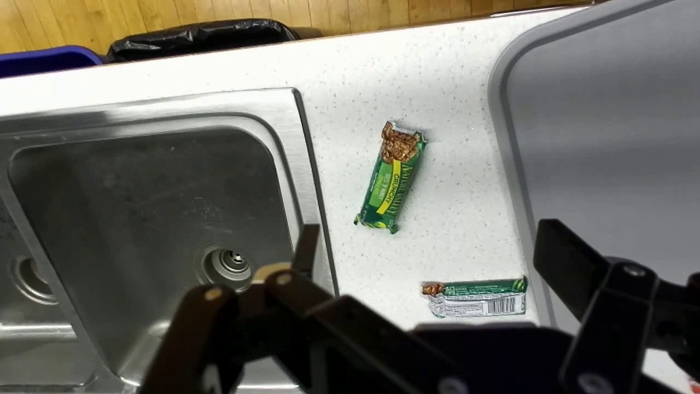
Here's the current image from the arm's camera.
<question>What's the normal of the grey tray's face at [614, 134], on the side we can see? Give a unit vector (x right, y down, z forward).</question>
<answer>x=-0.11, y=0.43, z=-0.90</answer>
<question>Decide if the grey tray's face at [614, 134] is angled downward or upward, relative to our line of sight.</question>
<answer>down</answer>
